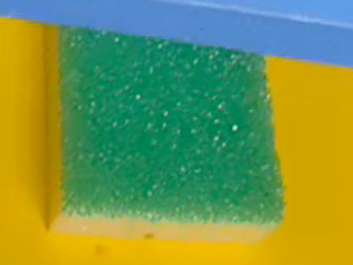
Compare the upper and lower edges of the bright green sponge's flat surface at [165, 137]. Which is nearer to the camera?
The lower edge.

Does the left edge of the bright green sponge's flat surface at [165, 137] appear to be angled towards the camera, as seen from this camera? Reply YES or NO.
YES

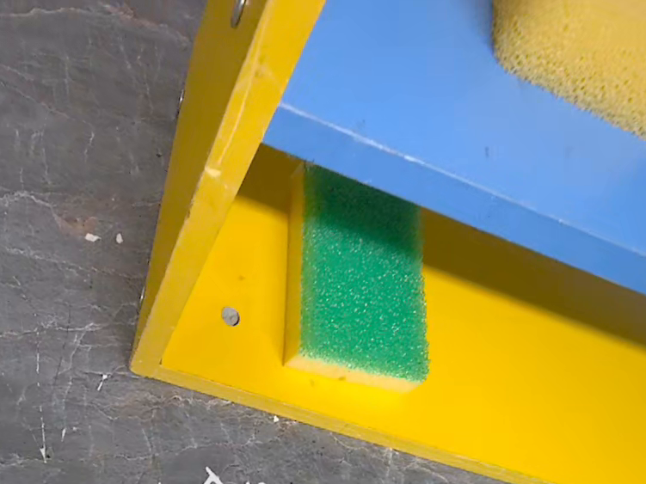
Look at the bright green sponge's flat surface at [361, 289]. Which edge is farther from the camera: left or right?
The right edge.

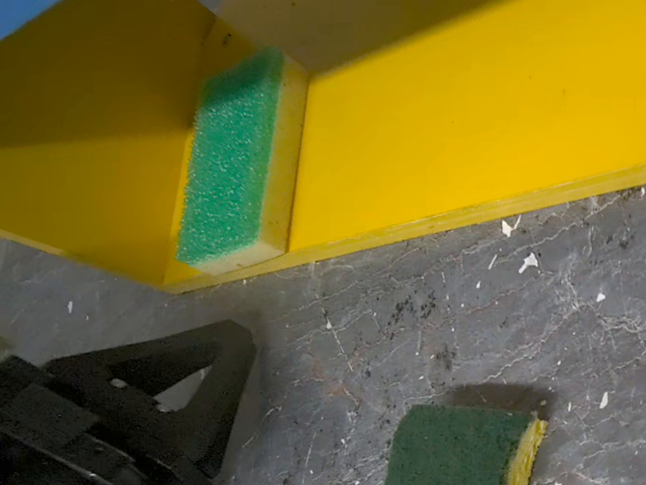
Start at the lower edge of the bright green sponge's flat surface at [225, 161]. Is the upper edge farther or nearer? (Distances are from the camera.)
Farther.

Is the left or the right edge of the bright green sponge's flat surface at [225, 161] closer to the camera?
The right edge.

